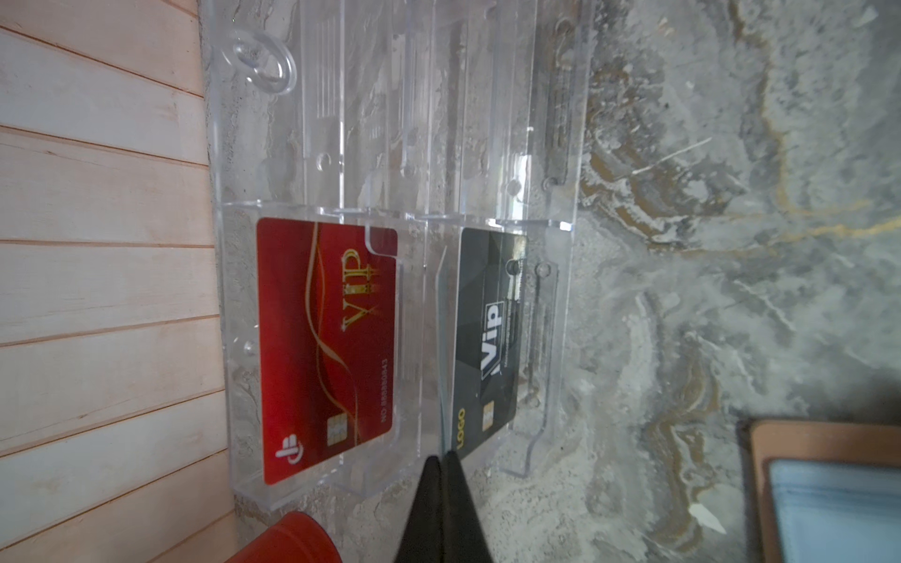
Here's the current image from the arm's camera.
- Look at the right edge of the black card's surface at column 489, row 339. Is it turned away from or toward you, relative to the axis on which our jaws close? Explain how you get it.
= Normal (right, down, forward): (0.81, 0.09, -0.58)
Line between the fingertips: (1.00, 0.00, 0.02)
Result: away from me
